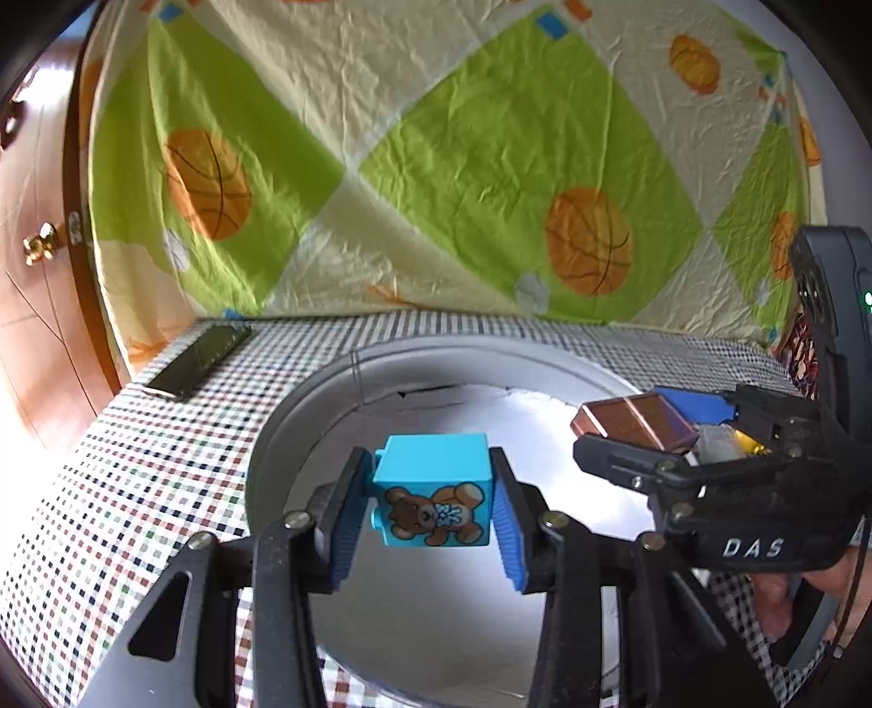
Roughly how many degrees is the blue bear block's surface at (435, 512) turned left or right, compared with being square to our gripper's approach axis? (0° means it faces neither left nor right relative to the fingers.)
Left by 5°

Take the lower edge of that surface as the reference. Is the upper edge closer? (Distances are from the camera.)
Yes

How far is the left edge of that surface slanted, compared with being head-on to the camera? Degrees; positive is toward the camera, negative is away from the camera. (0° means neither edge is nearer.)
-5

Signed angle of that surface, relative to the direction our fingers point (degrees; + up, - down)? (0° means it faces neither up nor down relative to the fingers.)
-3

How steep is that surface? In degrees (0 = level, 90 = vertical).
76°

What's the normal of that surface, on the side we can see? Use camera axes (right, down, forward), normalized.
(-0.05, 0.27, -0.96)

